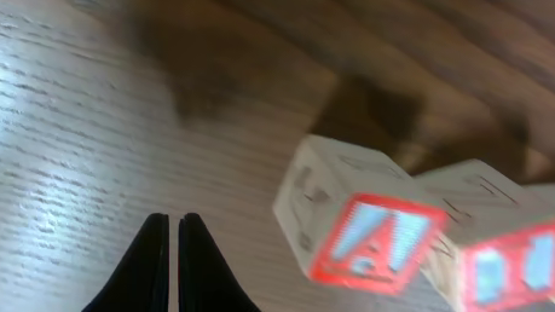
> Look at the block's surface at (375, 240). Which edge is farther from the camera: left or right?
right
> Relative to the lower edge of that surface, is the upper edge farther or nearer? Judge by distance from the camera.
nearer
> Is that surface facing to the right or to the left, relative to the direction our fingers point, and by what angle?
4 degrees right
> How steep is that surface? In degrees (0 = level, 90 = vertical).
1 degree
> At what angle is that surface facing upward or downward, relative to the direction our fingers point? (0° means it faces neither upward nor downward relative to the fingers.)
4 degrees up
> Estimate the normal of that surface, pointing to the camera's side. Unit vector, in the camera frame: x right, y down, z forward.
[0.29, 0.50, -0.81]
